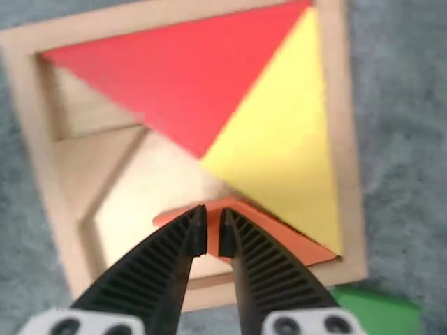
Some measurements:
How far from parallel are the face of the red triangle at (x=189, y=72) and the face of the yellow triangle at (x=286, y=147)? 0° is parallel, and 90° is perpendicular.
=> 2°
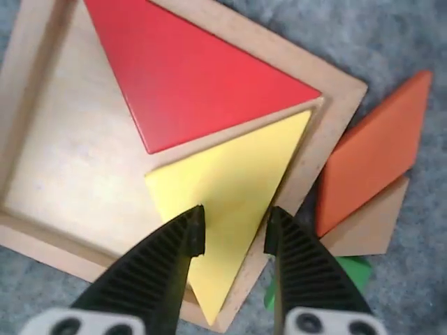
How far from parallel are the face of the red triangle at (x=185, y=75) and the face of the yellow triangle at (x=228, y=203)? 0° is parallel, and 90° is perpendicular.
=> 1°
